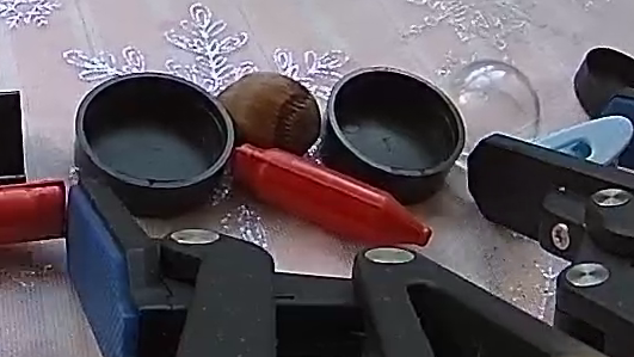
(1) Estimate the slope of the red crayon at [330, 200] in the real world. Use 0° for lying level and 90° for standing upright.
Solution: 1°.
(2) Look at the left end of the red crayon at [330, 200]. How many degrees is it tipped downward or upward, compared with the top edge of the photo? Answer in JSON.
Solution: {"direction": "up", "degrees": 22}
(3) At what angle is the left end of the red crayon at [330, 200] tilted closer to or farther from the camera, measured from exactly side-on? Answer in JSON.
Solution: {"direction": "closer", "degrees": 1}
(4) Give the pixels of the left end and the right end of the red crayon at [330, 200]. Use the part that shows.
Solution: [230, 159] and [429, 241]
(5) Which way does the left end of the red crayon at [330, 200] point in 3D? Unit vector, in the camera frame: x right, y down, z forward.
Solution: x=-0.92, y=-0.38, z=0.00
